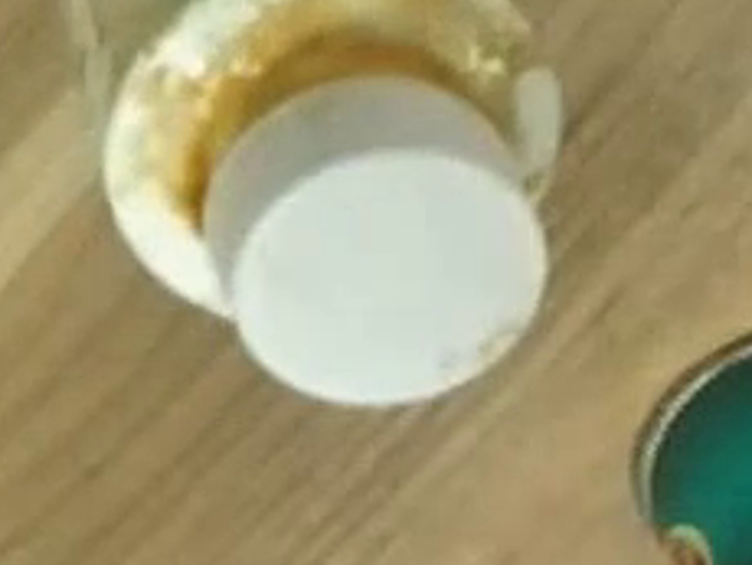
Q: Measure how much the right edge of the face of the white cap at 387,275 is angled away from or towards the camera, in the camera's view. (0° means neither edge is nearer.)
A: 14 degrees away from the camera
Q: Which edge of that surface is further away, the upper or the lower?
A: The lower edge
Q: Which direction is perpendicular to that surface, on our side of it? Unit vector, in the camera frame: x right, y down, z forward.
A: (0.20, 0.55, -0.81)
